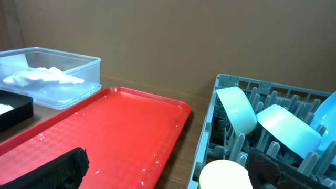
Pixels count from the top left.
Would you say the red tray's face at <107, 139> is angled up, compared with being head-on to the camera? Yes
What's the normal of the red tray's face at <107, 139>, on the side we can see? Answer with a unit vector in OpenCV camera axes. x=0.09, y=-0.90, z=-0.42
